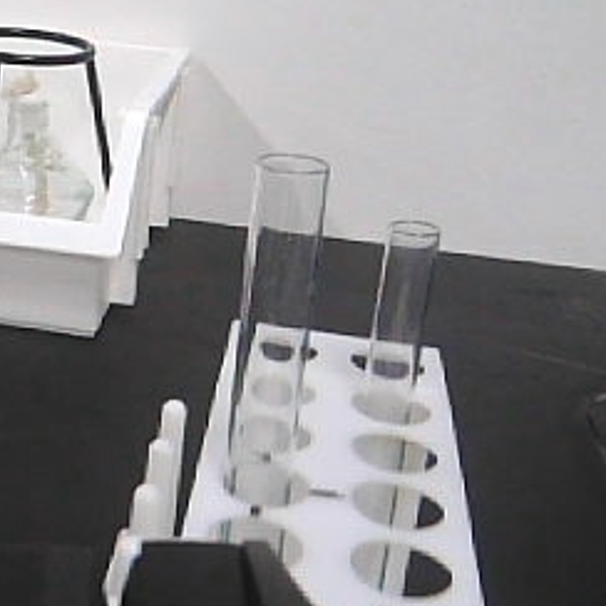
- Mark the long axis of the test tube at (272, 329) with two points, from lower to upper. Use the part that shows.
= (259, 506) and (286, 154)
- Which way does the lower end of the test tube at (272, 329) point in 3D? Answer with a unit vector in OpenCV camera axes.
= (-0.08, 0.88, 0.47)
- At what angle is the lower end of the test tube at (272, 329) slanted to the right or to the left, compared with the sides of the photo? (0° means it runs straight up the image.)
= left by 4 degrees
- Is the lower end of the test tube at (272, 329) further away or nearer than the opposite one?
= further away
